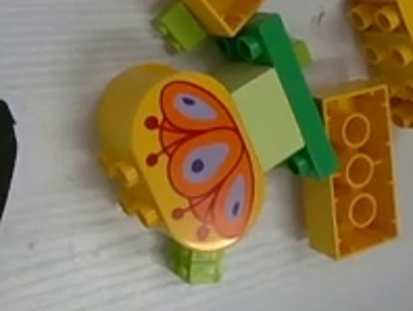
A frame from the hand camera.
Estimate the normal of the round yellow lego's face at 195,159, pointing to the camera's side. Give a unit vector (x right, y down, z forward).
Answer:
x=0.46, y=0.18, z=-0.87
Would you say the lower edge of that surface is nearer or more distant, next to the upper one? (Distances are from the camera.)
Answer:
more distant
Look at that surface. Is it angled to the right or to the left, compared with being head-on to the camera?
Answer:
to the right
